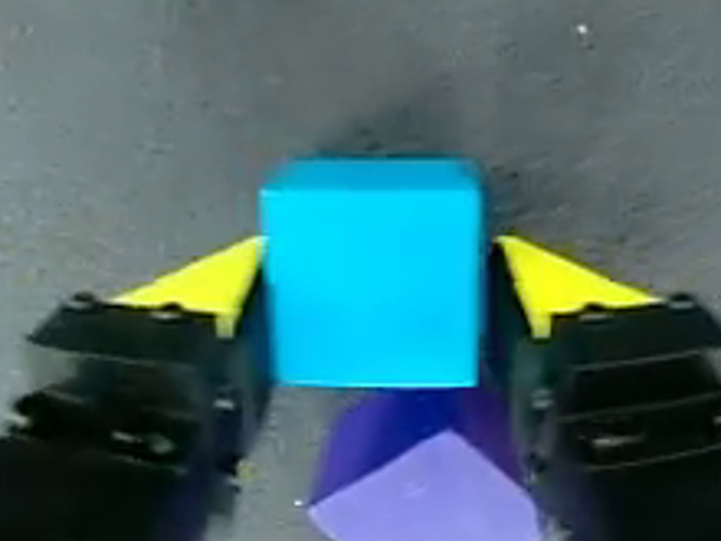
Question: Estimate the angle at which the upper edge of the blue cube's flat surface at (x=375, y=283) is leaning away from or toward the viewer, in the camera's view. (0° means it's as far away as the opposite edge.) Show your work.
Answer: Normal (right, down, forward): x=-0.08, y=0.31, z=-0.95
Result: 19° toward

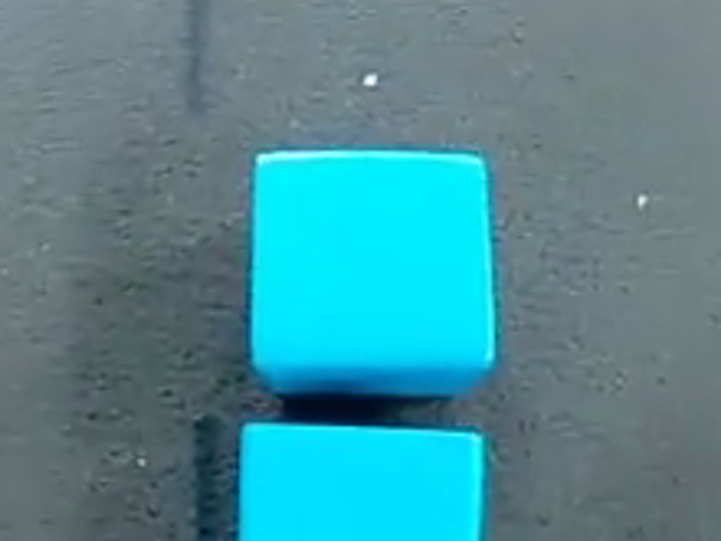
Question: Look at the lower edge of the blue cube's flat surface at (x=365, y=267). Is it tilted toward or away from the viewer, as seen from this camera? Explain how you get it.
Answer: Normal (right, down, forward): x=0.02, y=-0.33, z=-0.95
Result: toward

